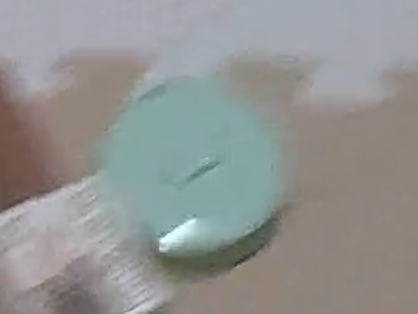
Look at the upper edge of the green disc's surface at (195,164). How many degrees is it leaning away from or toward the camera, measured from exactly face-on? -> 35 degrees away from the camera
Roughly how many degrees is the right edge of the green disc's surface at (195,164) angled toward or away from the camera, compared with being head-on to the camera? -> 1 degree away from the camera
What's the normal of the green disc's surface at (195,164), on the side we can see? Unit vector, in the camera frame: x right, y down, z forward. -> x=0.02, y=-0.58, z=-0.82
